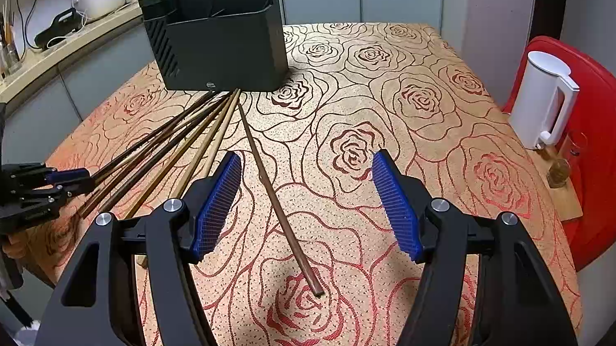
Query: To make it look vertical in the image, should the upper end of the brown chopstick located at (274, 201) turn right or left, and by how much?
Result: turn it right by 23 degrees
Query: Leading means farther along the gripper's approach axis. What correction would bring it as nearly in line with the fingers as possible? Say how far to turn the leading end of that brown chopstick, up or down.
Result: turn it down by 14 degrees
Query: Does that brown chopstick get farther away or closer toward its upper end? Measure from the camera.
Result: farther away
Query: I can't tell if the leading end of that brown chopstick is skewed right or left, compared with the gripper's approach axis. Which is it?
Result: left
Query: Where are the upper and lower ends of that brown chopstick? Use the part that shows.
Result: (237, 101) and (319, 296)
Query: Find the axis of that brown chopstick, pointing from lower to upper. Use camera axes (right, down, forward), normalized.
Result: [-0.39, -0.67, 0.63]
